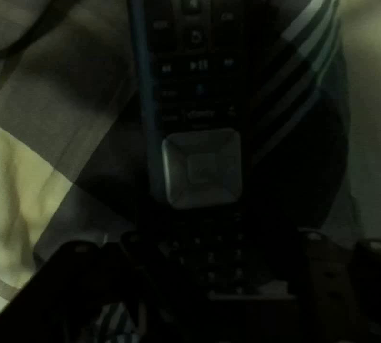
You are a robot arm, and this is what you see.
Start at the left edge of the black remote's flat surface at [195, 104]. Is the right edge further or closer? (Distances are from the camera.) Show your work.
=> Normal (right, down, forward): [0.18, 0.28, -0.94]
Result: Further.
